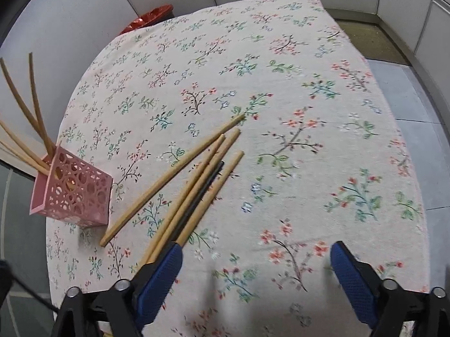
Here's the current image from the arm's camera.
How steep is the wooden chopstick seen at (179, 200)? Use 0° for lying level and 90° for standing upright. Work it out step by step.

Ends: upper (225, 135); lower (140, 268)
Axis, lower to upper (right, down, forward): [0.56, -0.81, 0.16]
Up: [-0.34, -0.38, -0.86]
Result: 1 deg

